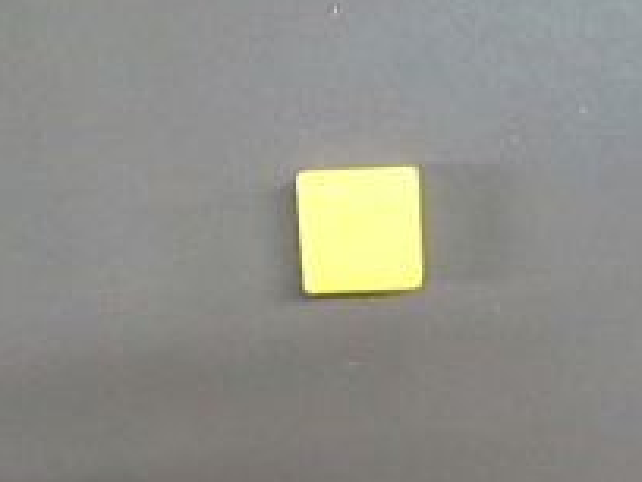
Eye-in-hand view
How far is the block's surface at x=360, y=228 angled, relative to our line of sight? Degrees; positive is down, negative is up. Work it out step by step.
Normal (right, down, forward): [-0.08, 0.11, -0.99]
Result: 6
